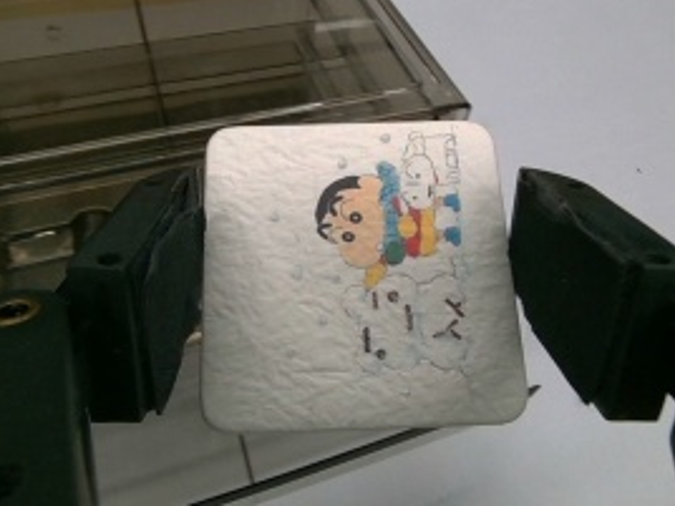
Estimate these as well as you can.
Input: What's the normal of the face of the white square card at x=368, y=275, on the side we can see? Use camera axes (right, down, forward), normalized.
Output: x=0.06, y=-0.17, z=-0.98
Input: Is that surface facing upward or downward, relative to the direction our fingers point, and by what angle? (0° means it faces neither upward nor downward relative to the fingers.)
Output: 33° up
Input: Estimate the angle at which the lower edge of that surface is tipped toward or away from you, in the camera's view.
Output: 8° toward
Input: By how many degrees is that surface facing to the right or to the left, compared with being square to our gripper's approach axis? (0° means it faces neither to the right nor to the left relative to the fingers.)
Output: 2° right
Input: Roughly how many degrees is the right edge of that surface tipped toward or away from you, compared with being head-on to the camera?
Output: 7° away
